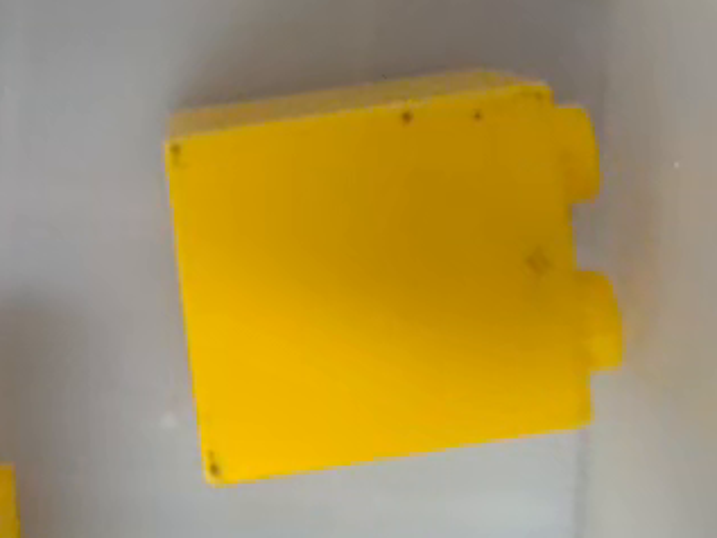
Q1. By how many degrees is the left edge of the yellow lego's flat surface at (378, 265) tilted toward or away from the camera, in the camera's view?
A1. Toward the camera by 7°.

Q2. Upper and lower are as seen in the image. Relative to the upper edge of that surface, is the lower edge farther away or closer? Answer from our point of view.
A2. Farther away.

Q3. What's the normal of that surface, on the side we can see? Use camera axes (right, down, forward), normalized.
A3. [0.11, 0.20, -0.97]

